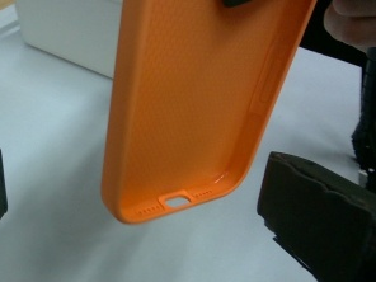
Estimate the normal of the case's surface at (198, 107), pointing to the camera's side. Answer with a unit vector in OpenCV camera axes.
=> (0.66, 0.40, -0.64)
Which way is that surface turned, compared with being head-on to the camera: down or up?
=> down
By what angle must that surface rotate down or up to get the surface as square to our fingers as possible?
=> turn it 11° up
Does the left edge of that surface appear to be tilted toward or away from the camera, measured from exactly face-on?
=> toward the camera
